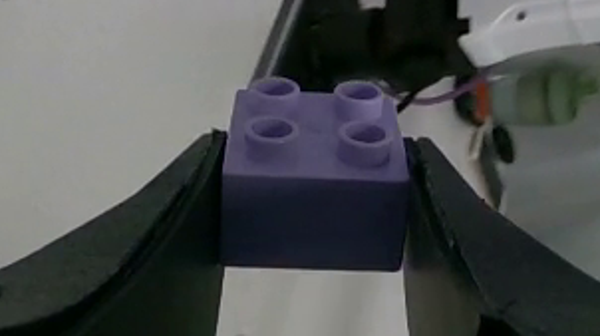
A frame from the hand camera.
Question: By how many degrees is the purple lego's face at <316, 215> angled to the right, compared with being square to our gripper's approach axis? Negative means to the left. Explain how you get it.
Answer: Normal (right, down, forward): x=-0.01, y=0.63, z=-0.78
Fingers: x=0.05, y=-0.85, z=0.52
Result: 3

